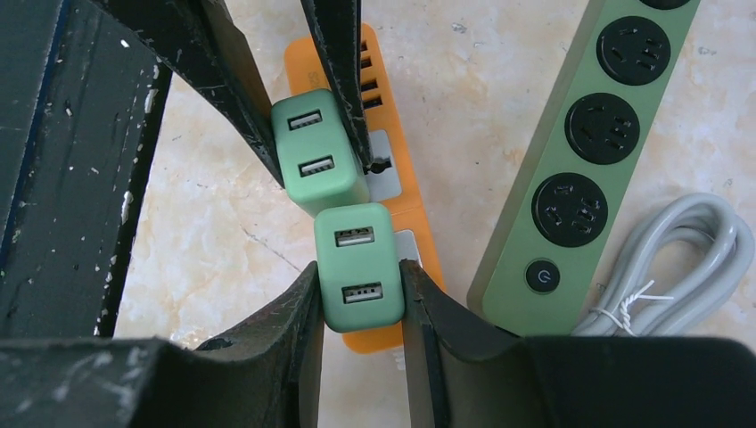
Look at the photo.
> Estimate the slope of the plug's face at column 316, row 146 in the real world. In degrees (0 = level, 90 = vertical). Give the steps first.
Normal (right, down, forward): (-0.07, -0.20, -0.98)
Up: (-0.01, -0.10, -0.99)
Result: 7°.
